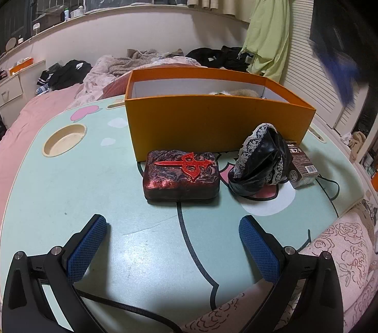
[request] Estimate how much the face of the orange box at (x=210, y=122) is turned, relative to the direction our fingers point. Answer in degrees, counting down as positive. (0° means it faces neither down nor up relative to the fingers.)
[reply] 35
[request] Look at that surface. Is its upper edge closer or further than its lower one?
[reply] Closer.
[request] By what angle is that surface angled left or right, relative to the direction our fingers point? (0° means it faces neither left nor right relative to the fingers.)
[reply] Right by 10°.
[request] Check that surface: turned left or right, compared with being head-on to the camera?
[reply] Right.
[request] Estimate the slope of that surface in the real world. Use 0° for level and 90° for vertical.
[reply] 90°.
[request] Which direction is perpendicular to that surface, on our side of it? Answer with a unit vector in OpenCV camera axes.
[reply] x=0.21, y=0.74, z=-0.63
